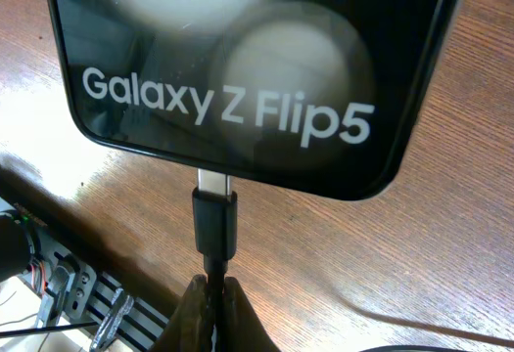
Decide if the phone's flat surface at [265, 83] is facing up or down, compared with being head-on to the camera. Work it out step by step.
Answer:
Normal (right, down, forward): [-0.22, 0.40, -0.89]
Result: down
